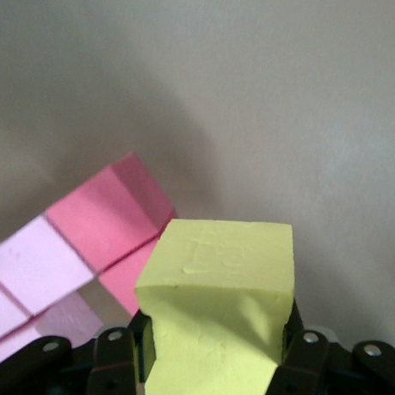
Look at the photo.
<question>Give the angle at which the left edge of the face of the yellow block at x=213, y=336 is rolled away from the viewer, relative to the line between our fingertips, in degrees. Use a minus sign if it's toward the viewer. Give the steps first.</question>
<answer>Normal (right, down, forward): x=-0.17, y=0.36, z=-0.92
Line between the fingertips: x=0.99, y=-0.02, z=-0.14
Result: 3</answer>
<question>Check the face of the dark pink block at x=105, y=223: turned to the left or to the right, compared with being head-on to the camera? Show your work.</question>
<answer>Normal (right, down, forward): x=-0.10, y=0.31, z=-0.95
Result: left</answer>
